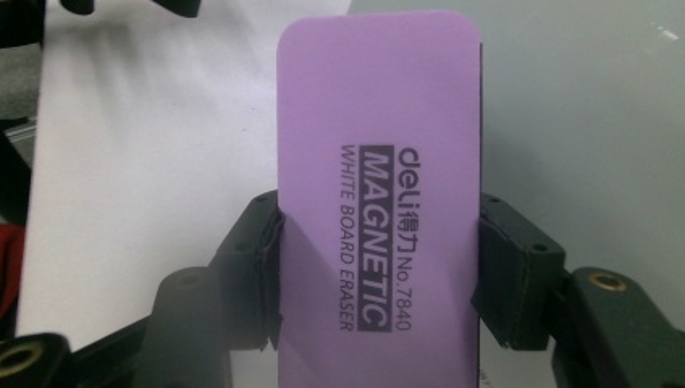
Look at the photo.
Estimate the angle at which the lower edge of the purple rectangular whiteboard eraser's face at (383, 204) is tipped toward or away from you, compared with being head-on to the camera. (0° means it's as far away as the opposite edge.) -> away by 4°
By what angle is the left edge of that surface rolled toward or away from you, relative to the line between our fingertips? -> away by 7°
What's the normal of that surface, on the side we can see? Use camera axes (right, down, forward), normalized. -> x=-0.12, y=0.03, z=-0.99
